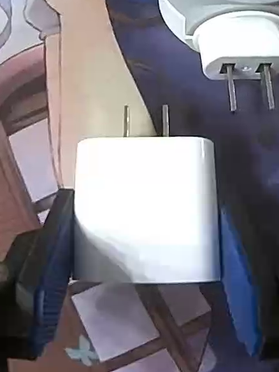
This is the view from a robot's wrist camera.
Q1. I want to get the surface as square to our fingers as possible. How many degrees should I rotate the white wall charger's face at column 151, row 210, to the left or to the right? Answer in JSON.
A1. {"turn": "right", "degrees": 5}

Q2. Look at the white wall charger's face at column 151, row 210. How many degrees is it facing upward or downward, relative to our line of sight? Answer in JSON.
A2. {"direction": "up", "degrees": 11}

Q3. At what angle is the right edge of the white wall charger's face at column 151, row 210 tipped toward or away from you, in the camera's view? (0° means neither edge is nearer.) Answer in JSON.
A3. {"direction": "toward", "degrees": 3}

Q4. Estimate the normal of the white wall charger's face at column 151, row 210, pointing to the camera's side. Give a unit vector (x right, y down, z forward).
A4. x=-0.07, y=-0.25, z=-0.96

